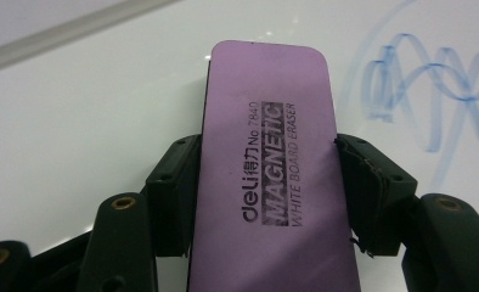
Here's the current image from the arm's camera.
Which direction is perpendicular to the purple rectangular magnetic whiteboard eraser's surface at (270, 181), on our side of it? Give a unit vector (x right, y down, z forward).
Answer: (0.06, -0.39, -0.92)
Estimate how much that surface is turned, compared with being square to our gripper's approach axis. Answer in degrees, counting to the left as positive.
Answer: -6
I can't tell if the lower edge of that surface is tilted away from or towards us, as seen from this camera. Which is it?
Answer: towards us
